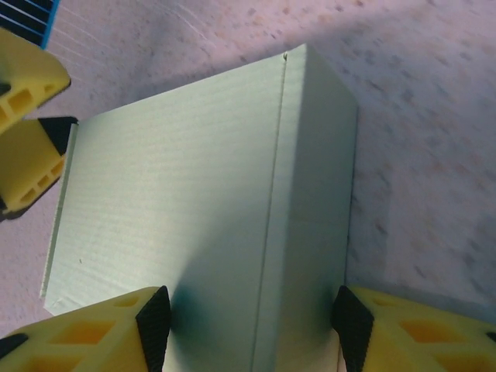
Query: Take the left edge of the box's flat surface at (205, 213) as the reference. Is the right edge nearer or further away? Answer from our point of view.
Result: Nearer
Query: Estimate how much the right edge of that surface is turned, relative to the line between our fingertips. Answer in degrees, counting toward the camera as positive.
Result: 37
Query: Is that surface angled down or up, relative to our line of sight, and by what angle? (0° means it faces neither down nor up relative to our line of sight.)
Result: 11 deg up
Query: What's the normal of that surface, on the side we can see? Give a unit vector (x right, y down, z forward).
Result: (-0.62, -0.20, -0.76)
